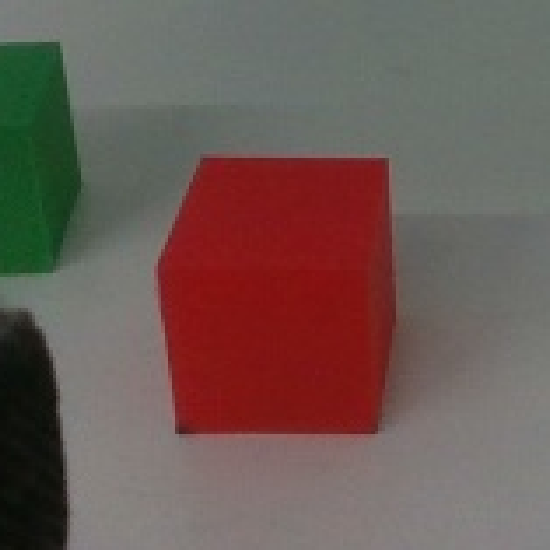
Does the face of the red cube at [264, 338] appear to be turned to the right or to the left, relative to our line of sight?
left
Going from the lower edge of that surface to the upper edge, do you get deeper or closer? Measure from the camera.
closer
